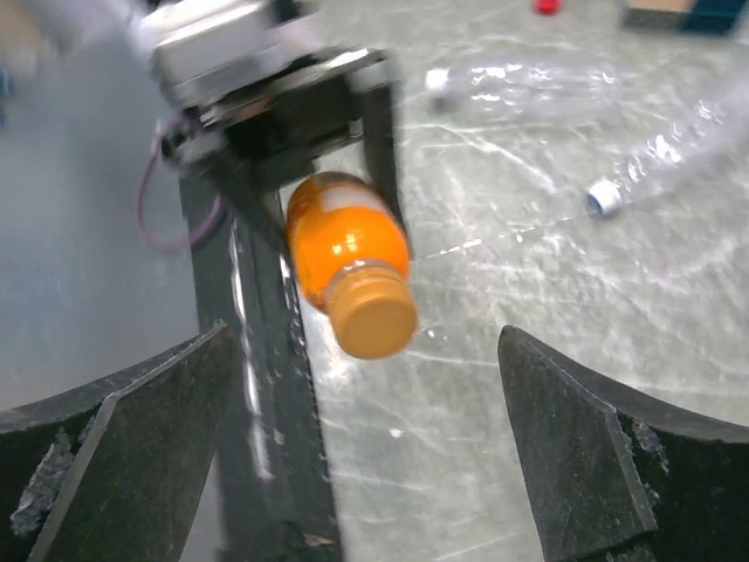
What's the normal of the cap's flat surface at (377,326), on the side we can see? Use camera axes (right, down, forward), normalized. x=0.30, y=0.49, z=-0.82
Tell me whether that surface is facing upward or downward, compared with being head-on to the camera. Down.
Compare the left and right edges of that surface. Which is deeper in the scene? Right.
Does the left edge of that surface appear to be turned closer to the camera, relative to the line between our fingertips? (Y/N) Y
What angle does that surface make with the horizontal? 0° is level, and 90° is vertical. 56 deg.
